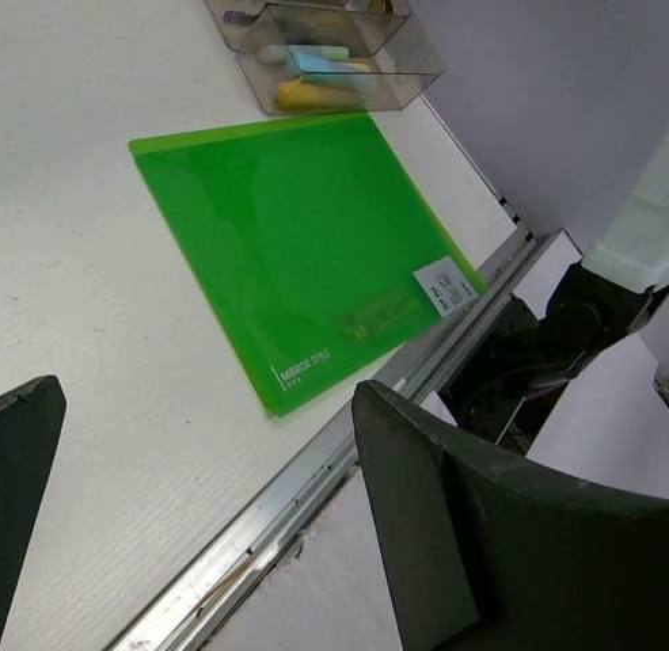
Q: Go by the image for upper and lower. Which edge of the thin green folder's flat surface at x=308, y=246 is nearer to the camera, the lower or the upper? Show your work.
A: Normal (right, down, forward): (0.59, -0.38, -0.71)
Result: the lower edge
